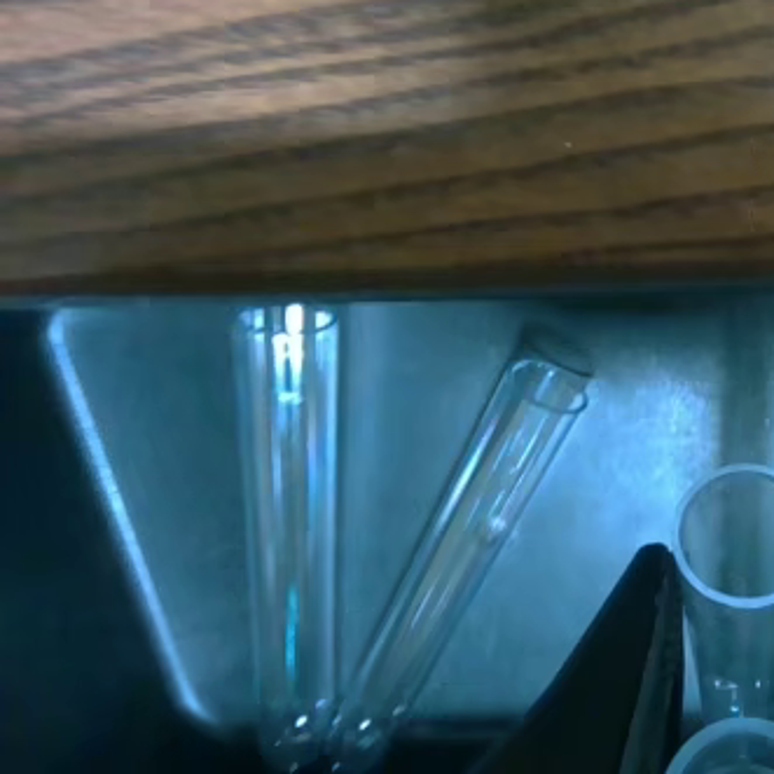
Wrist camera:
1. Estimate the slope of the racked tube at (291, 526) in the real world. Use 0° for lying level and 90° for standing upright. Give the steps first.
Ends: lower (292, 769); upper (291, 304)
Axis, upper to lower (right, down, forward): [-0.03, 0.92, 0.38]
Up: [-0.38, 0.35, -0.85]
Result: 1°
